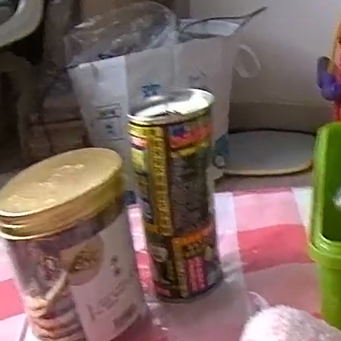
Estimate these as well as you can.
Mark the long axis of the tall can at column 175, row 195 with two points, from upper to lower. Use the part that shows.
column 168, row 91 and column 190, row 299
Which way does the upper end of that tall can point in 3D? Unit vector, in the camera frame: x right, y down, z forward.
[-0.14, -0.91, -0.39]
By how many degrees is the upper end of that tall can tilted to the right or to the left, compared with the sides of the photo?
To the left by 6 deg
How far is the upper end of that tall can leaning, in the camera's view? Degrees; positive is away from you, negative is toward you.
-26
